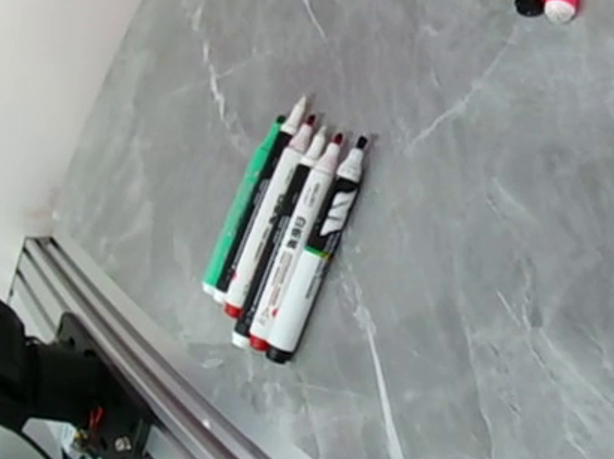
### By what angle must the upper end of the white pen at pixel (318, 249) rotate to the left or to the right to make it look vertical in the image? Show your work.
Ends: upper (366, 137); lower (274, 361)
Result: Turn it 22 degrees left.

